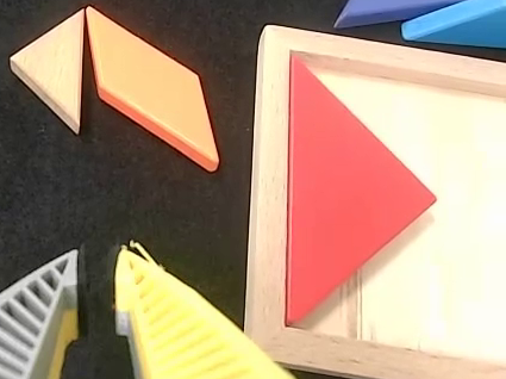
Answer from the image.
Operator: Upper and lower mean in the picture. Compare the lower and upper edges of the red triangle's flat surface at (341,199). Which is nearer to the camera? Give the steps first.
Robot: Normal (right, down, forward): x=0.27, y=-0.38, z=-0.89
Result: lower
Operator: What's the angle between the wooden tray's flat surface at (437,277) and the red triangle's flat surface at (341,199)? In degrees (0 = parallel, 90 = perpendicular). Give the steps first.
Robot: Normal (right, down, forward): x=0.35, y=-0.35, z=-0.87
Other normal: x=0.27, y=-0.38, z=-0.89
Result: 5 degrees
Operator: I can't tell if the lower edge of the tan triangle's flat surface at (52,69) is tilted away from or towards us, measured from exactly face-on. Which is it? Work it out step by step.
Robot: Normal (right, down, forward): x=0.27, y=-0.36, z=-0.89
Result: towards
